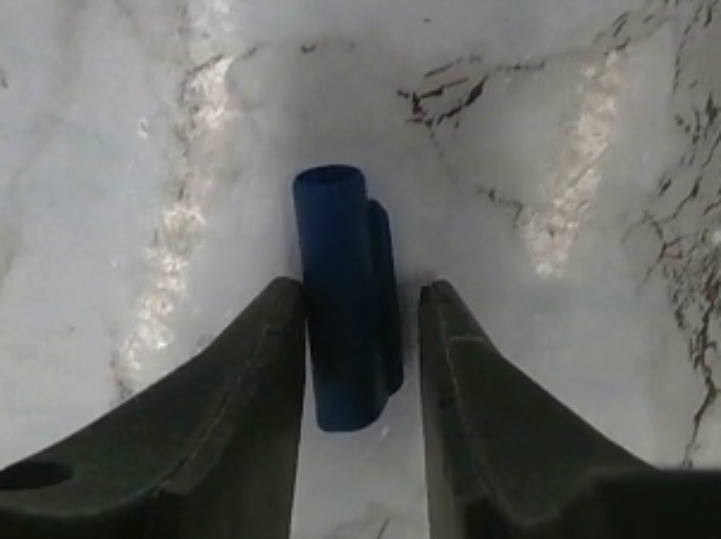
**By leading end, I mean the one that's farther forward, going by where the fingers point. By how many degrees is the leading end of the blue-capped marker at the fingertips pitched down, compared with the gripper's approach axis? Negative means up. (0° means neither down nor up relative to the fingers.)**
-57

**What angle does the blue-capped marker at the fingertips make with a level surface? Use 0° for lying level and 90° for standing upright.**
2 deg

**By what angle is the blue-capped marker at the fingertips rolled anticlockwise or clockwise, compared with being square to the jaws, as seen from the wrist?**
anticlockwise by 6 deg

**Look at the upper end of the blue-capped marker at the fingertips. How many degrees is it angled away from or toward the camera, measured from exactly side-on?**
toward by 24 deg

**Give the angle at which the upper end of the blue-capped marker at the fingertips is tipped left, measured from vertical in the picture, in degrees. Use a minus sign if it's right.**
7

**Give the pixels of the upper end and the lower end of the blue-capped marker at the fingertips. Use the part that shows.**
(x=333, y=165) and (x=366, y=428)

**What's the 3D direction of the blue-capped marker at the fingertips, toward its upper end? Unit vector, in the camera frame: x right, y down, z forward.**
(-0.11, -0.92, -0.38)

